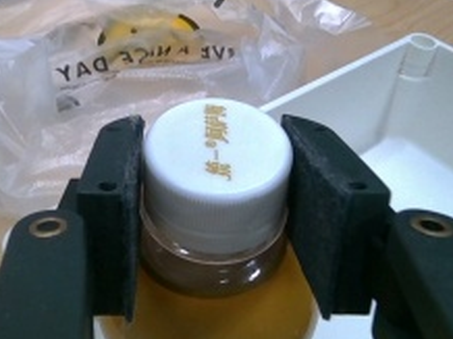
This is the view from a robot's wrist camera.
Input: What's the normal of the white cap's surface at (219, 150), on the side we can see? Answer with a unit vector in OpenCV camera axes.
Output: [0.10, -0.71, -0.70]
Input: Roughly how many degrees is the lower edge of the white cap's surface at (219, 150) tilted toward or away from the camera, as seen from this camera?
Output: Toward the camera by 48°
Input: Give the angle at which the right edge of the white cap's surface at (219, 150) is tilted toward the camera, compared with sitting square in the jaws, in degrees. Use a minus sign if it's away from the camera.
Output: -1
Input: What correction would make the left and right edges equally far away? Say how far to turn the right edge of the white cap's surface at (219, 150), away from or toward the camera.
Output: Turn it toward the camera by 7°
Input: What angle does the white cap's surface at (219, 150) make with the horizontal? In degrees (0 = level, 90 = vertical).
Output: 3°
